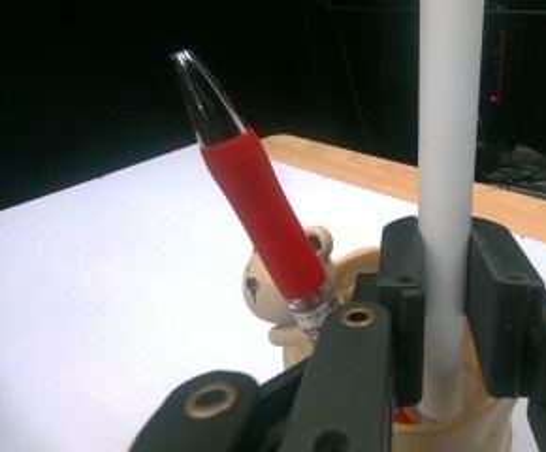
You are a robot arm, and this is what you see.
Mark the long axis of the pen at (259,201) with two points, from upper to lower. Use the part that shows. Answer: (178,51) and (329,332)
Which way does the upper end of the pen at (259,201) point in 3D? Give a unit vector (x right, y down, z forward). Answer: [-0.43, -0.83, -0.37]
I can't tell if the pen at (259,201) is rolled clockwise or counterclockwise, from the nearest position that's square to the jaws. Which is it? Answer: Counterclockwise.
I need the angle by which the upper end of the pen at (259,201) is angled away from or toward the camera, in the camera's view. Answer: Toward by 20 degrees.
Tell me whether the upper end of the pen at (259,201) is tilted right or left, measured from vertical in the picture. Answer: Left.
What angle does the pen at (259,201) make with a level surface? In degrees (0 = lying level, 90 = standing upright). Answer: 74 degrees.
